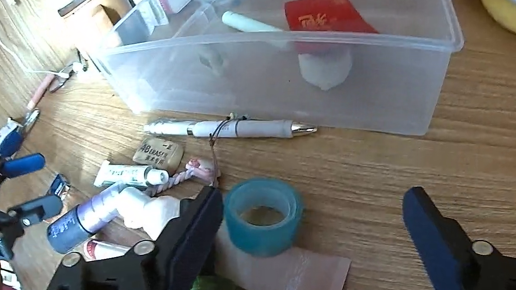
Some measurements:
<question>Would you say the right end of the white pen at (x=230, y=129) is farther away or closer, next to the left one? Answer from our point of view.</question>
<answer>Closer.</answer>
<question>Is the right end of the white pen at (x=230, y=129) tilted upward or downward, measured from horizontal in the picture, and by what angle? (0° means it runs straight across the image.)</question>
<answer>Downward by 1°.</answer>
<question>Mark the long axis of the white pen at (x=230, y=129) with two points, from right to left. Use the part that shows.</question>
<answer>(x=317, y=130) and (x=143, y=127)</answer>
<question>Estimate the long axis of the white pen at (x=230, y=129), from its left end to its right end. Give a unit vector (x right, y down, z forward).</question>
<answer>(0.93, 0.03, -0.37)</answer>
